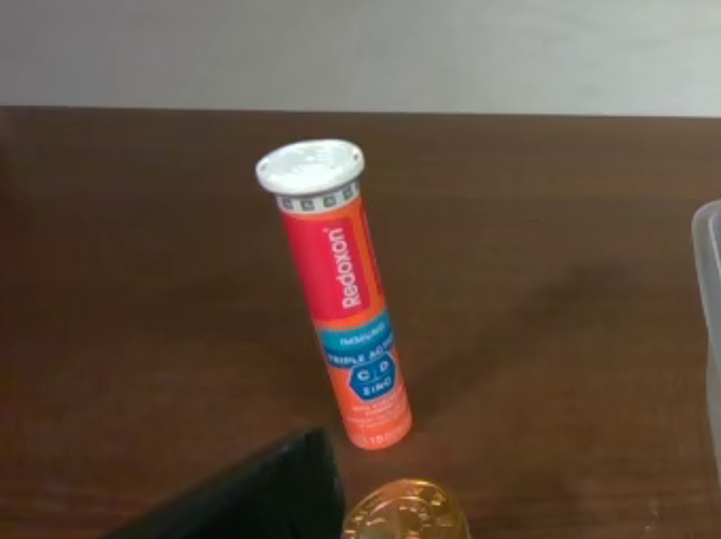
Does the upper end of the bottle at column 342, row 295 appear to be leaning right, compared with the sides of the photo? No
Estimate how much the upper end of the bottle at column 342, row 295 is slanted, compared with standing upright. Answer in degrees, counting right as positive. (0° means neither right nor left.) 0
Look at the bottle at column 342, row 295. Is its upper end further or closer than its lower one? Closer
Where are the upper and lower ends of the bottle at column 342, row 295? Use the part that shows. column 300, row 142 and column 384, row 447
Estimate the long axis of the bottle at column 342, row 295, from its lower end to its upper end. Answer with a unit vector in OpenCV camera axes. [-0.19, -0.79, -0.58]
